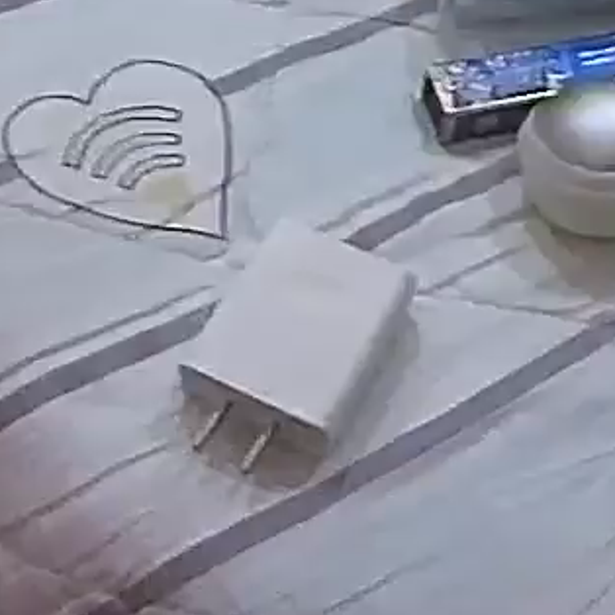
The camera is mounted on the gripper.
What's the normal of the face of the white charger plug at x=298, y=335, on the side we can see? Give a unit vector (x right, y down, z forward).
[0.04, -0.45, -0.89]
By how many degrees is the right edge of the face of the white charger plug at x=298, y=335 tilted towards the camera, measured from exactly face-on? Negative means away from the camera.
-2
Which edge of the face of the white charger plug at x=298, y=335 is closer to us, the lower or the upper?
lower
